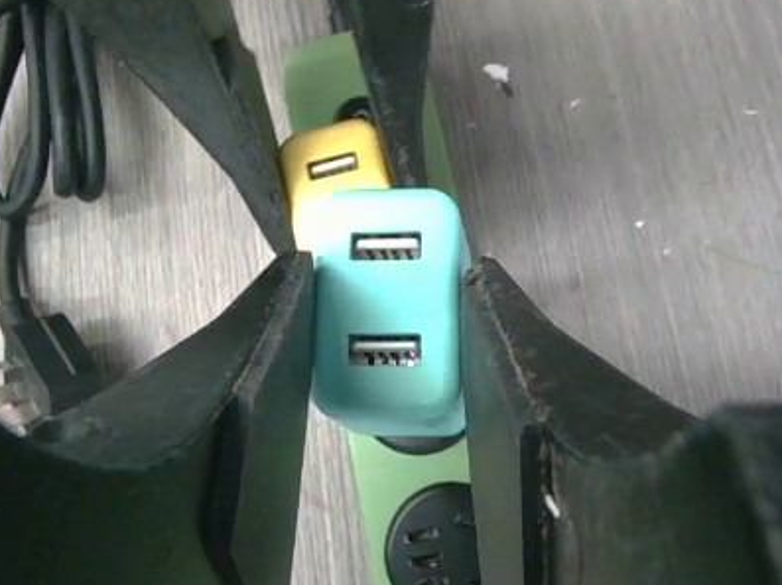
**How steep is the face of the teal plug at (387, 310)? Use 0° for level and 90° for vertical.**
3°

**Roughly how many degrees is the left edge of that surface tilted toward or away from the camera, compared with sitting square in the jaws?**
5° away from the camera

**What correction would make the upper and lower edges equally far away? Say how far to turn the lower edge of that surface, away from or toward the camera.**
Turn it 6° away from the camera

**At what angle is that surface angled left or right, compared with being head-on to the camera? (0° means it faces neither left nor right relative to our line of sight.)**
6° left

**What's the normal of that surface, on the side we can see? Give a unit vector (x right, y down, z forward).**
x=-0.10, y=-0.12, z=-0.99

